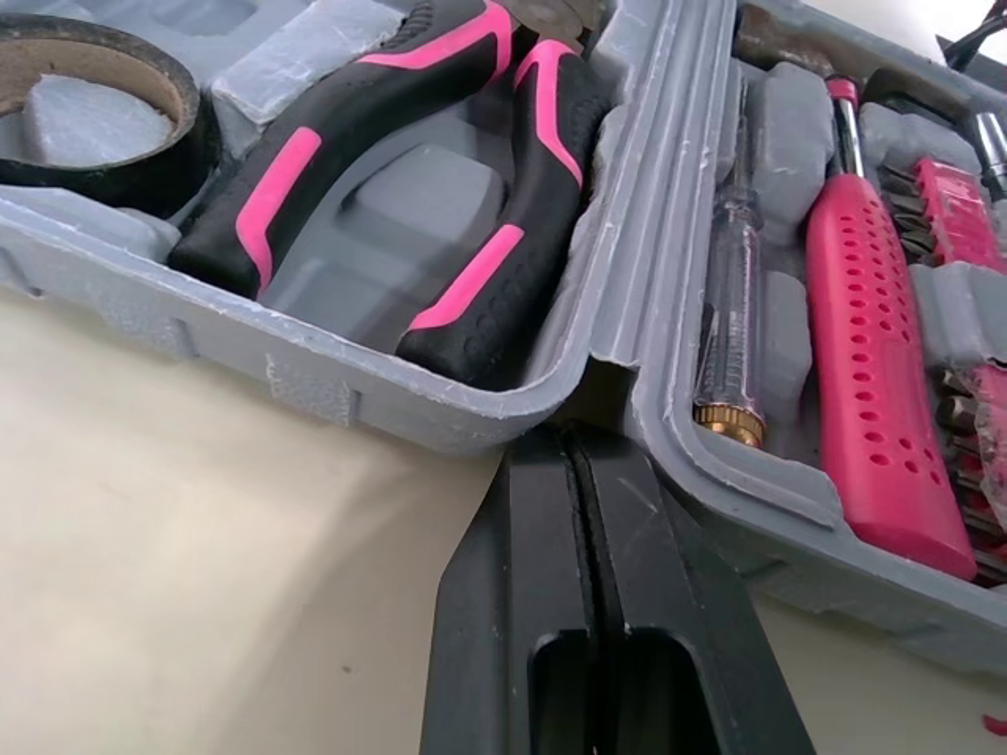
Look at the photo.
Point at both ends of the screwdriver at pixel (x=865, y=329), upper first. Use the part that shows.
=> (x=827, y=81) and (x=901, y=578)
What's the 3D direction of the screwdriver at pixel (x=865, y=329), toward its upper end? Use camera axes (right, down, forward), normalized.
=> (0.28, -0.72, 0.64)
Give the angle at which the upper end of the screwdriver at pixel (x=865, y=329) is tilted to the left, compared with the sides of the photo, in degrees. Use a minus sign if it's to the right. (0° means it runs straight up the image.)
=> 9
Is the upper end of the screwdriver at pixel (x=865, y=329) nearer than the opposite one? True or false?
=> false
